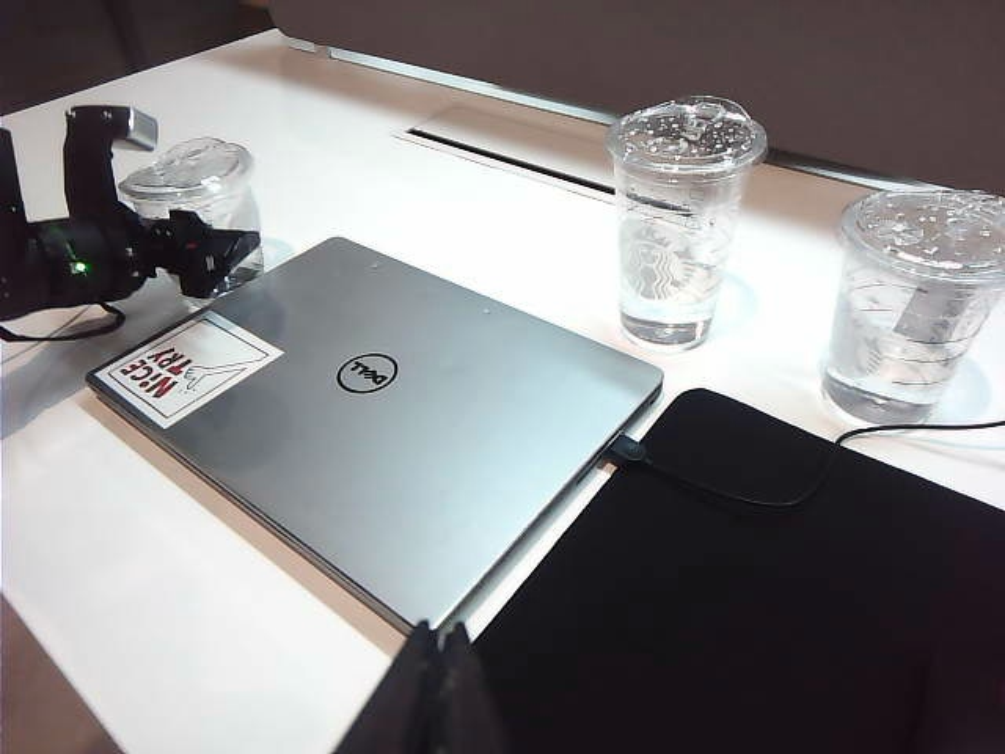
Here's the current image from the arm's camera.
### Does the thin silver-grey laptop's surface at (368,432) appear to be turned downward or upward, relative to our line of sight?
Up.

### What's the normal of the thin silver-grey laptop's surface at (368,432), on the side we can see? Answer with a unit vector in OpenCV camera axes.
x=-0.06, y=-0.75, z=-0.66

